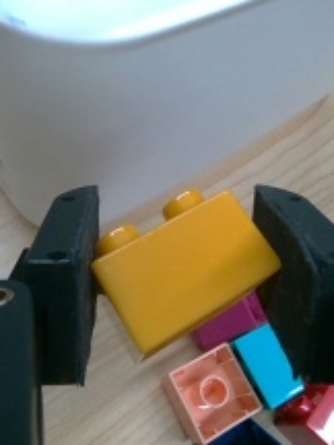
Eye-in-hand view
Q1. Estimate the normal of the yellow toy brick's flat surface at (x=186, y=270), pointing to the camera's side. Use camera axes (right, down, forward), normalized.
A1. (0.13, -0.35, -0.93)

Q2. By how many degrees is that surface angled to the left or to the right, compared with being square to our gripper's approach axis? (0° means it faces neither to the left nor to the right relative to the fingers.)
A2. 4° right

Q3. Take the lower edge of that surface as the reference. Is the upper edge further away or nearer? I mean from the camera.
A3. Further away

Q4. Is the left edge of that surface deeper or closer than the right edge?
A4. Closer

